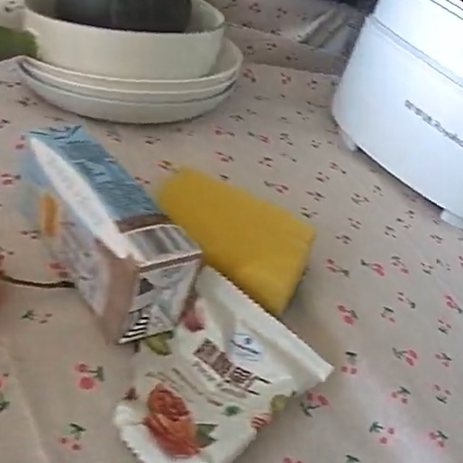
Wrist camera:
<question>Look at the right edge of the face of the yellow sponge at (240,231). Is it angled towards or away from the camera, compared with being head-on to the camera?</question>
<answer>away</answer>
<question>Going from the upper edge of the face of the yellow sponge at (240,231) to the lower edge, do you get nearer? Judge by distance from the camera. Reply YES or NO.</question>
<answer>YES</answer>
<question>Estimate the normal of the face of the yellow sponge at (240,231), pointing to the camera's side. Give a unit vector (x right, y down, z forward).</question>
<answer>[0.24, -0.71, -0.66]</answer>
